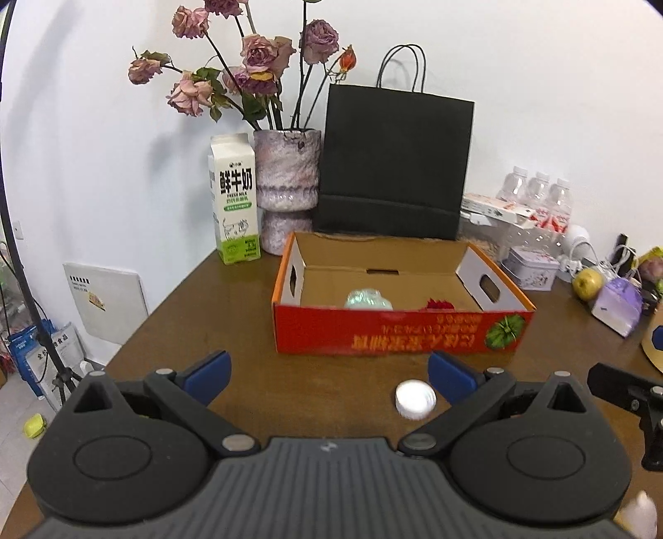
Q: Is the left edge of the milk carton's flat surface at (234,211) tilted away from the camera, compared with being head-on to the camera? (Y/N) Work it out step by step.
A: Normal (right, down, forward): (0.50, 0.40, -0.77)
Result: N
